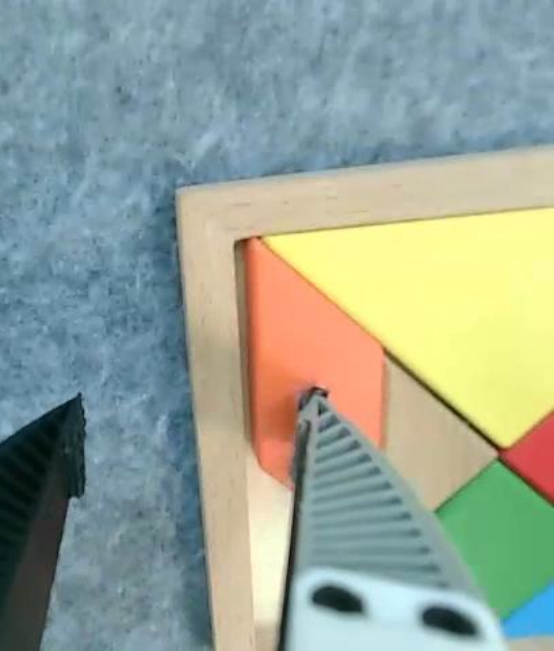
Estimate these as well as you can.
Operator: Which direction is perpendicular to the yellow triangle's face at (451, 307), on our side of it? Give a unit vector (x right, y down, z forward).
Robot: (0.22, 0.31, -0.92)
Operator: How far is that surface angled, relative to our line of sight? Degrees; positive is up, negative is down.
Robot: -18
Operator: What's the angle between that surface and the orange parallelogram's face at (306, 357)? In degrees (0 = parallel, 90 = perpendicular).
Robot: 1°
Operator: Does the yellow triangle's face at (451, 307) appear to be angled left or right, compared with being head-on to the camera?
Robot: Right
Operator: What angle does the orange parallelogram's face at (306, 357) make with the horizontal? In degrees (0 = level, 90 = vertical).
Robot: 1°
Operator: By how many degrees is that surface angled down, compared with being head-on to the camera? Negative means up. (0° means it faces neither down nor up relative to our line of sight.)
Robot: 23
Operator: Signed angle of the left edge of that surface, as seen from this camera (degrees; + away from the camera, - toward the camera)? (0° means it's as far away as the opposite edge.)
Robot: -15
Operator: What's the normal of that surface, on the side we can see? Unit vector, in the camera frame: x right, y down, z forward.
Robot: (0.21, 0.33, -0.92)
